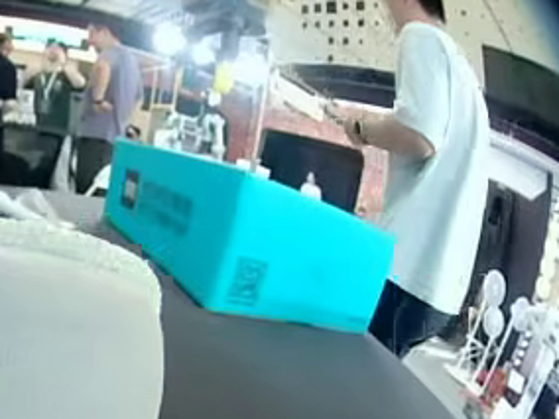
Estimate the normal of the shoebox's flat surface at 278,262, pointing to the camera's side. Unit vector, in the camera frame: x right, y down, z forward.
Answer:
x=0.63, y=0.25, z=-0.73
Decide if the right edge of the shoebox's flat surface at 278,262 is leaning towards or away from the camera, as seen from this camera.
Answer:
away
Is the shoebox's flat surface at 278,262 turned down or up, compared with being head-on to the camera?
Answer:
down
